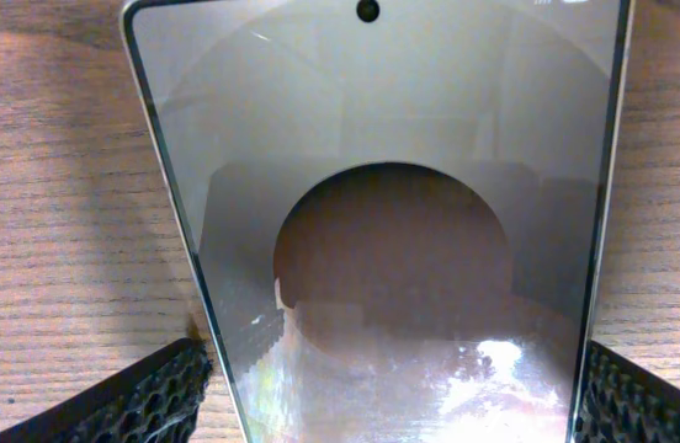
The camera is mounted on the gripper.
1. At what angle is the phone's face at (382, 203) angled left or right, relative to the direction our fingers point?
0 degrees
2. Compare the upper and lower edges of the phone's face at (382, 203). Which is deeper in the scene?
lower
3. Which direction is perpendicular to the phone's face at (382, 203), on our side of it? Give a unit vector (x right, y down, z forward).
x=-0.12, y=0.39, z=-0.91
